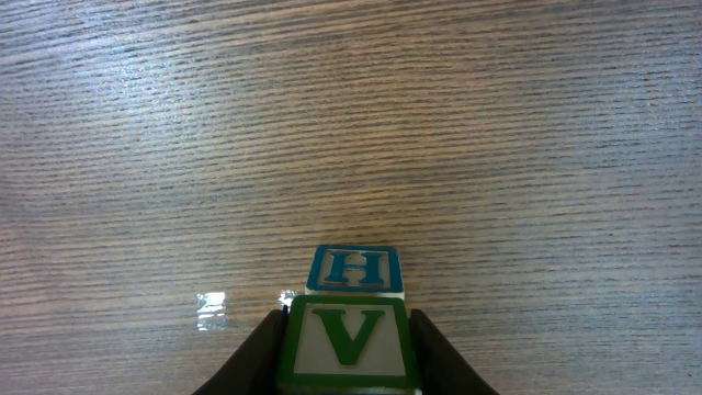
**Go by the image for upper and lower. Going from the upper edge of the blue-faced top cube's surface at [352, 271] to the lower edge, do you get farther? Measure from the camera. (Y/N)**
N

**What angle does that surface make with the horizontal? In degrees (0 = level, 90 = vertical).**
89 deg

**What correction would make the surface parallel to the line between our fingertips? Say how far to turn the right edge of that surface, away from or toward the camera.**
Turn it toward the camera by 1 deg

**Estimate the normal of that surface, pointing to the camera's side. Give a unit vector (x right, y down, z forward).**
(0.02, -0.94, -0.35)

